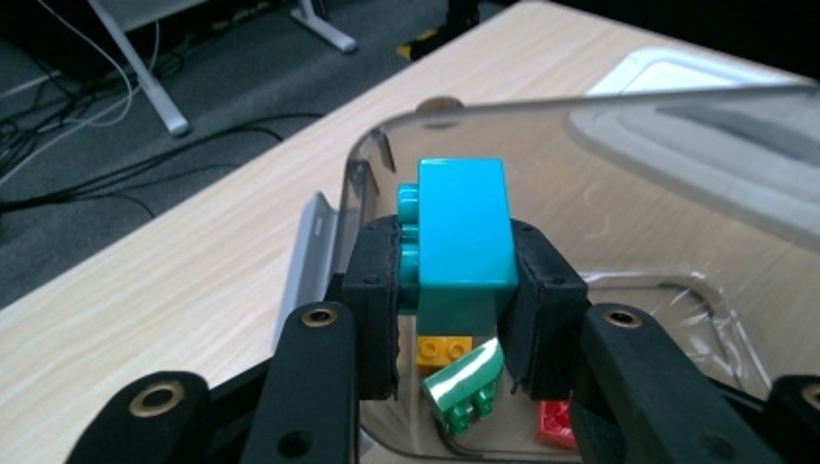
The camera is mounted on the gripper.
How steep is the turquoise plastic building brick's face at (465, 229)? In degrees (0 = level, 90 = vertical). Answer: 7°
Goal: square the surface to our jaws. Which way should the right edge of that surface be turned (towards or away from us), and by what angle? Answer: 0°
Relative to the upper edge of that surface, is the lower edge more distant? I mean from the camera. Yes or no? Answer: No
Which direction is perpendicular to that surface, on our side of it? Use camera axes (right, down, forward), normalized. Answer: x=-0.01, y=-0.56, z=-0.83
